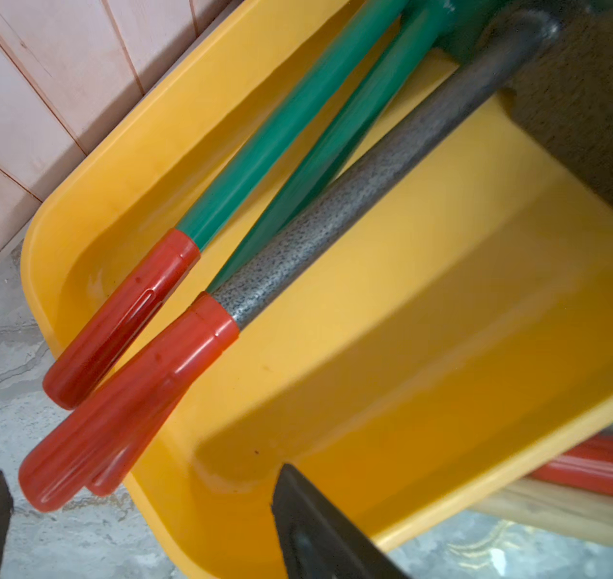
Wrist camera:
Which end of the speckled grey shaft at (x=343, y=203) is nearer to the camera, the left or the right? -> The left end
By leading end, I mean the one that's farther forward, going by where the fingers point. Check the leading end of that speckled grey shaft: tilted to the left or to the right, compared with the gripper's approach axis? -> To the right
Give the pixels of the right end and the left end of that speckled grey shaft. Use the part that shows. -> (x=547, y=14) and (x=226, y=312)
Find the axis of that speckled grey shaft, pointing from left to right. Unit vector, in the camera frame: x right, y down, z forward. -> (0.63, -0.63, 0.46)
